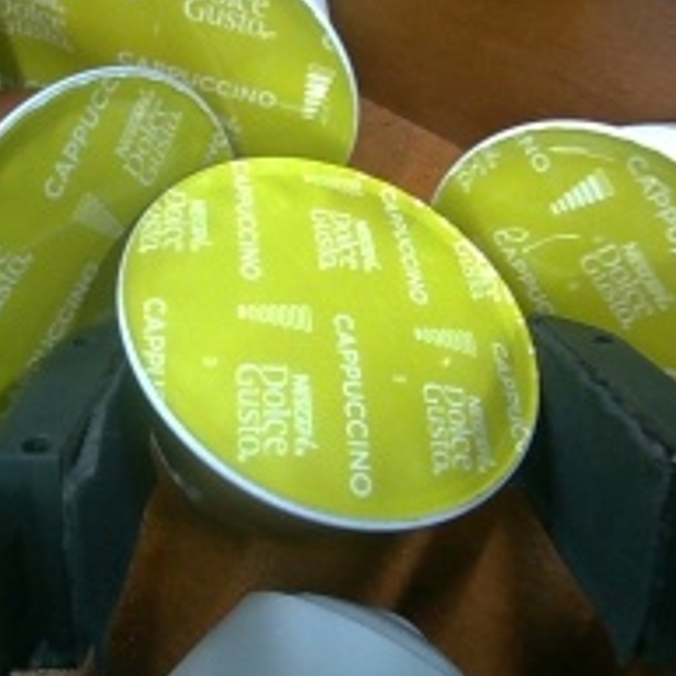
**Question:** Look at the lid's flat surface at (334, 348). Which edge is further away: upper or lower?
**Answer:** Upper.

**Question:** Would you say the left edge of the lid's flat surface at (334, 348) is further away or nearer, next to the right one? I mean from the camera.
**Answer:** Nearer.

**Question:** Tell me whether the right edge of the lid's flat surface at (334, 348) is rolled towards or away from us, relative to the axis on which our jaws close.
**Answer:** Away.

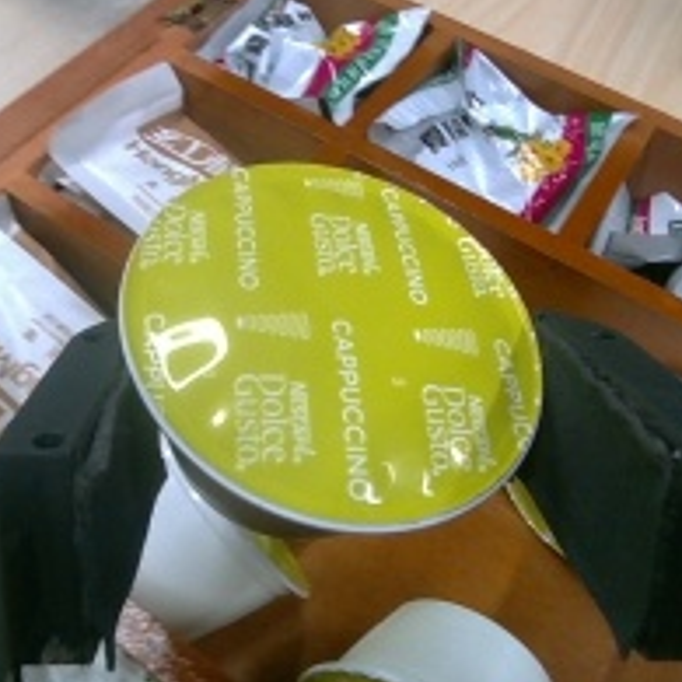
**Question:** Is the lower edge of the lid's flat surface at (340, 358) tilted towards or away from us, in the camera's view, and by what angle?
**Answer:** Towards by 30 deg.

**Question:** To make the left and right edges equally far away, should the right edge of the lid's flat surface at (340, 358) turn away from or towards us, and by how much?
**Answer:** Turn it towards us by 13 deg.

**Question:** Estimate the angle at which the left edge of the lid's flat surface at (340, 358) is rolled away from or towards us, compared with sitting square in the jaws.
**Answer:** Towards by 7 deg.

